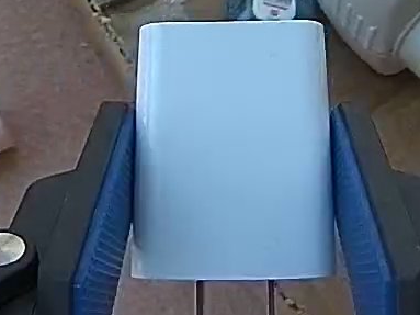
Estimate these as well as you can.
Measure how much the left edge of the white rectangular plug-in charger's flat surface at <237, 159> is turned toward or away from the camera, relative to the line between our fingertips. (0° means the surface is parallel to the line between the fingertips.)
Away from the camera by 3°.
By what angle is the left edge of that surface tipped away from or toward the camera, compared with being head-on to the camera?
Away from the camera by 2°.
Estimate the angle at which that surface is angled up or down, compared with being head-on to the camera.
Up by 9°.
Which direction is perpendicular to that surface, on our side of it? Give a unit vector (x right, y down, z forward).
(-0.07, -0.16, -0.98)
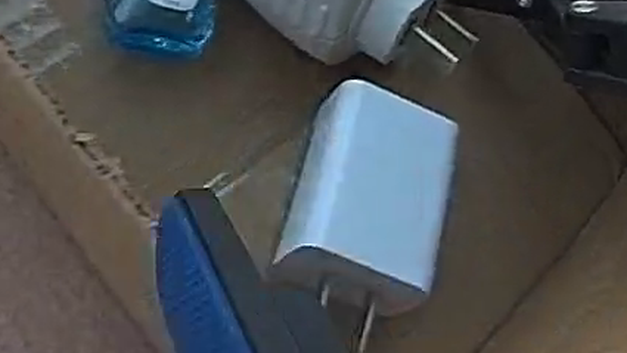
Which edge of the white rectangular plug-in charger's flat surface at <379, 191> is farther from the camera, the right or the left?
The right edge.
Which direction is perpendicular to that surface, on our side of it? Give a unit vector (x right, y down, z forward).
(0.40, -0.37, -0.83)
